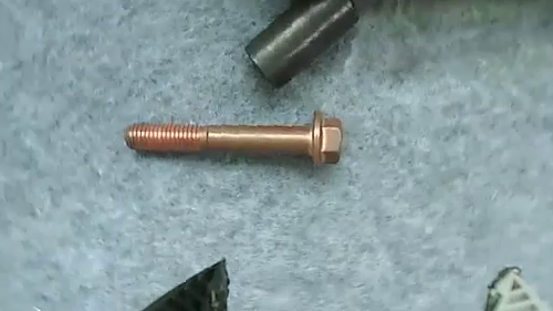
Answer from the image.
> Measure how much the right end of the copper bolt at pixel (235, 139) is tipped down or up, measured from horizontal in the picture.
Down by 1 degree.
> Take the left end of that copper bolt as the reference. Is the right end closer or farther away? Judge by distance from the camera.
Closer.
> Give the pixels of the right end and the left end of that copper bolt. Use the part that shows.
(342, 142) and (125, 136)
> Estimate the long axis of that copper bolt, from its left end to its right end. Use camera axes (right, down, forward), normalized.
(0.99, 0.03, -0.14)
